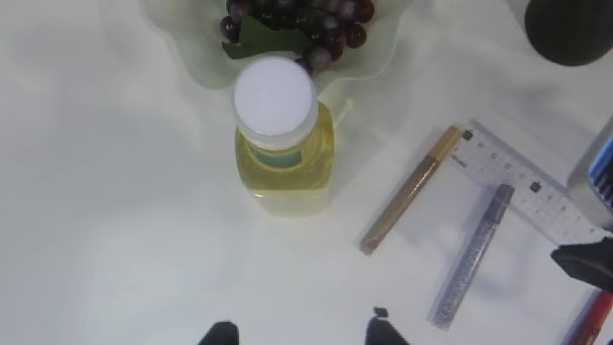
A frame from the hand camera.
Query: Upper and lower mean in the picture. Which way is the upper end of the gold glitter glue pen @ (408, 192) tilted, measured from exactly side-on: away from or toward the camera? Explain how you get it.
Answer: Ends: upper (458, 128); lower (362, 252)
Axis, lower to upper (right, down, forward): x=0.61, y=-0.78, z=0.15
Result: away from the camera
